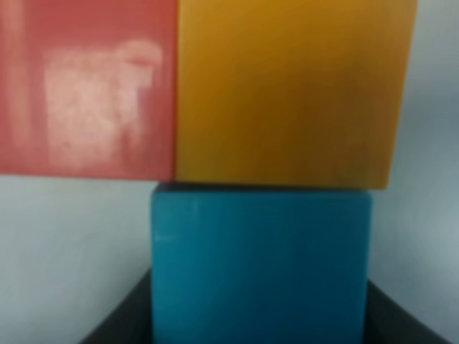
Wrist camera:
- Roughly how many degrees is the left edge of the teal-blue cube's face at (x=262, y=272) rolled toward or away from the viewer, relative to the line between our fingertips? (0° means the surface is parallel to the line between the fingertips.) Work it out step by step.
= Normal (right, down, forward): (0.03, 0.21, -0.98)
Line between the fingertips: (1.00, 0.01, 0.03)
Result: 0°.
